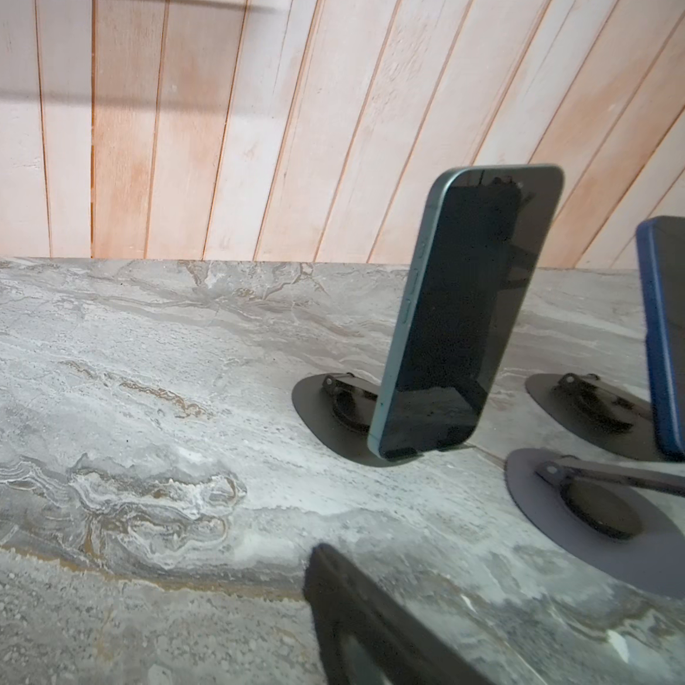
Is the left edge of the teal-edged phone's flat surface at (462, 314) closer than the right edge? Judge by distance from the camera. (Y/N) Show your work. Normal (right, down, forward): (0.64, 0.36, -0.68)
Result: Y
